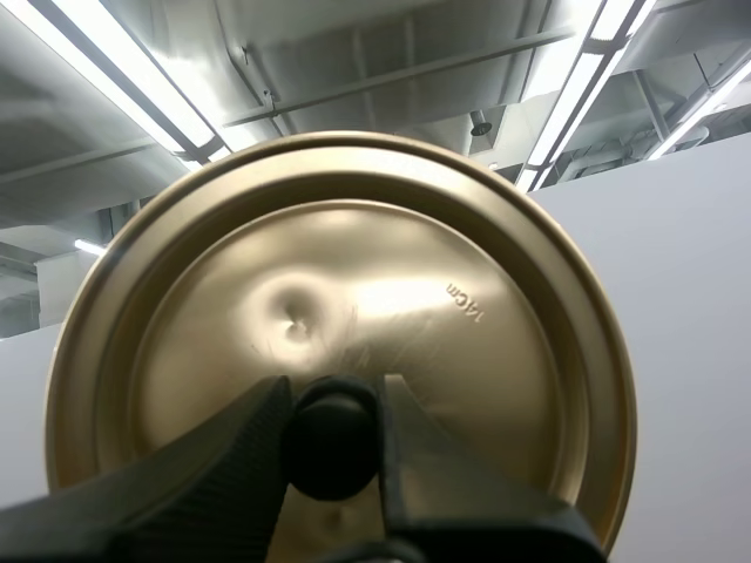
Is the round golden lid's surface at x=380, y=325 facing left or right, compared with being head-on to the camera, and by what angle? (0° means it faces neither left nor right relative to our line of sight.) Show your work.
Normal (right, down, forward): x=-0.01, y=-0.13, z=-0.99
Result: 0°.

